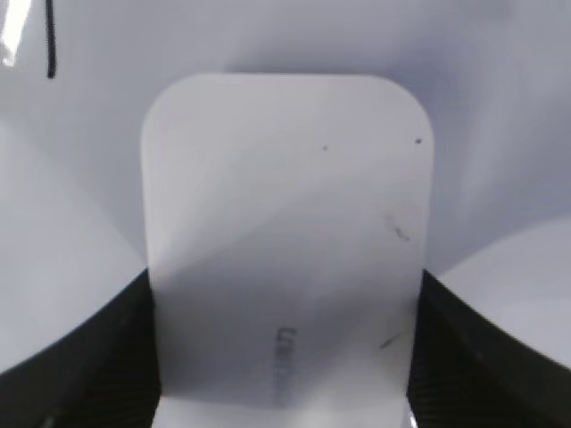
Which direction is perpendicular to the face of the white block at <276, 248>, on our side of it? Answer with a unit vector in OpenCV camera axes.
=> x=-0.04, y=0.20, z=-0.98
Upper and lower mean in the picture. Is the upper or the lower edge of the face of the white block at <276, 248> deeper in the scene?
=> Lower
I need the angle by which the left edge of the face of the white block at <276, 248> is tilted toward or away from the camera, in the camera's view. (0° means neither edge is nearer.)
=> Away by 3°
